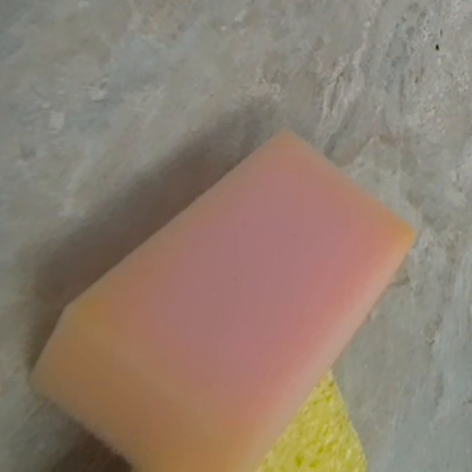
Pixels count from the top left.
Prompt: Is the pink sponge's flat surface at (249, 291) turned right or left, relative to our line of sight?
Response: right

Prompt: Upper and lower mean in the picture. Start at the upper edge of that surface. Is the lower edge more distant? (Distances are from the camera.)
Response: no

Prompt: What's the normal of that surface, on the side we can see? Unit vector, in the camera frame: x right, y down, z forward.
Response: x=0.31, y=-0.59, z=-0.75

